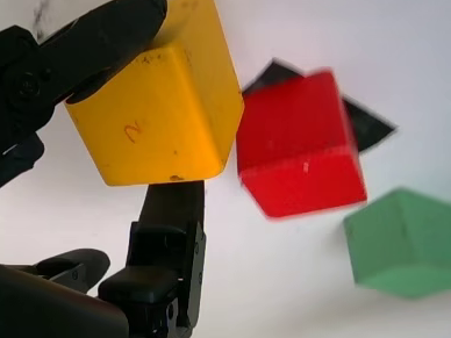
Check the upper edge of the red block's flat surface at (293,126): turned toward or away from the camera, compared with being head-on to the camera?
away
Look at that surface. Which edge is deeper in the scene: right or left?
left
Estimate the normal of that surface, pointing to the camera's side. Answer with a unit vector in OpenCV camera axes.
x=-0.36, y=-0.57, z=-0.74
